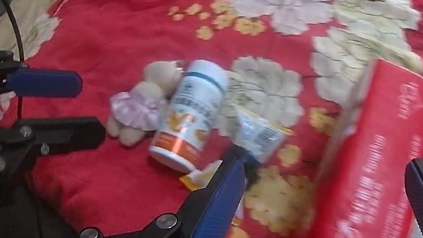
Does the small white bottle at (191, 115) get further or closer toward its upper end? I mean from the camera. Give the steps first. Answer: Ends: upper (213, 63); lower (171, 168)
Axis, lower to upper (right, down, forward): [0.34, -0.87, 0.36]
Result: further
